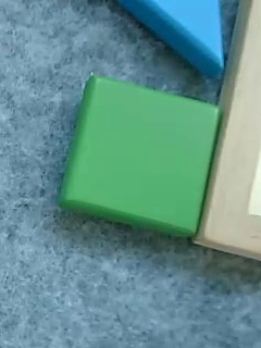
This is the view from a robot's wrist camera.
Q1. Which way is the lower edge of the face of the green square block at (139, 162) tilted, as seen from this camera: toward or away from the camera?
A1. Toward.

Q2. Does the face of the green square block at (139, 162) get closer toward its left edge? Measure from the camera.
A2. Yes.

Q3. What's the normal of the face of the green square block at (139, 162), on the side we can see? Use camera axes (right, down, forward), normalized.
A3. (0.32, -0.23, -0.92)

